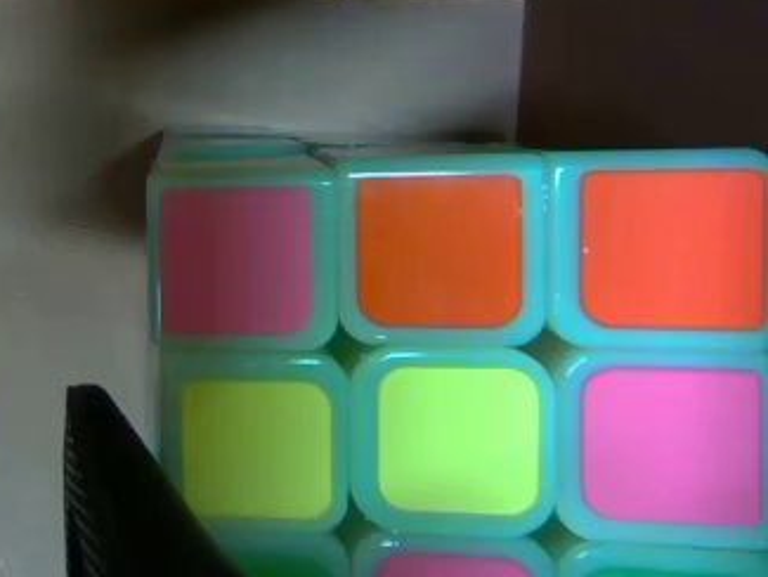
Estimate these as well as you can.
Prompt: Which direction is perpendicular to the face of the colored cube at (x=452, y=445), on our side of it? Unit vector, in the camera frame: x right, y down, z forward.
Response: x=0.29, y=0.28, z=-0.91

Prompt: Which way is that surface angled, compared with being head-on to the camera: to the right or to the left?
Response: to the right

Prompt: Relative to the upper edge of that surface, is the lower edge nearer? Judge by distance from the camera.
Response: nope

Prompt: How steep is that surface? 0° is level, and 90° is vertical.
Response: 4 degrees

